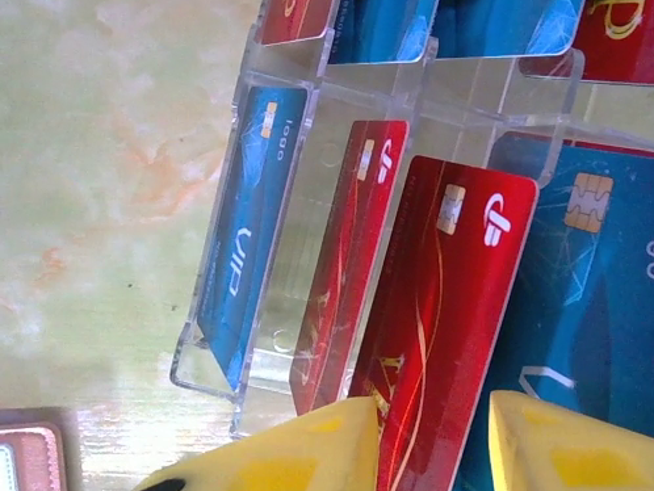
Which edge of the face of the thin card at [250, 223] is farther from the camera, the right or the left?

The left edge.

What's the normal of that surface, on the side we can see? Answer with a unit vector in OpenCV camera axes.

[-0.88, -0.12, -0.46]

